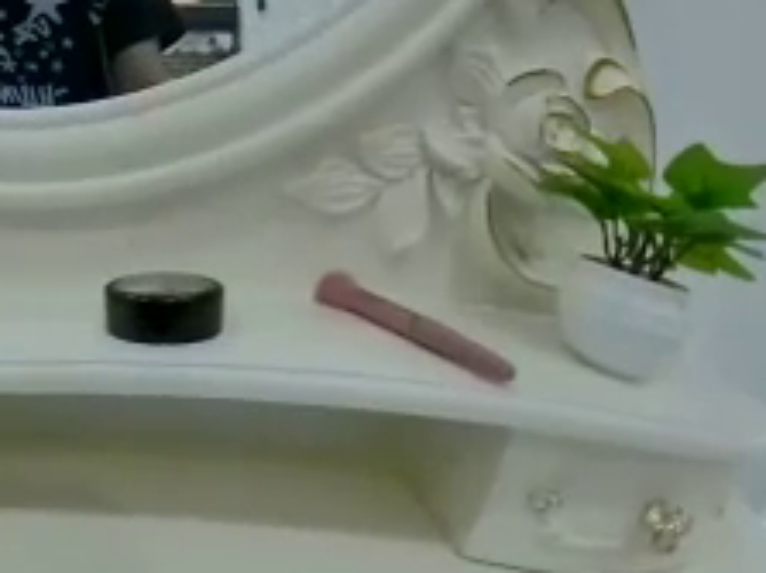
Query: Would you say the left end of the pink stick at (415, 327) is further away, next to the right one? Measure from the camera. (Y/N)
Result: Y
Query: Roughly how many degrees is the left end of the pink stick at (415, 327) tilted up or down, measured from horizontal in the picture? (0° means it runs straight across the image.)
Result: 26 degrees up
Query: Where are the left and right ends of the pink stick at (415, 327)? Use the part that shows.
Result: (317, 283) and (514, 378)
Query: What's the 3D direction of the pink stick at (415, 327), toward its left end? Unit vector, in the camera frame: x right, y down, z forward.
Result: x=-0.65, y=-0.26, z=0.71
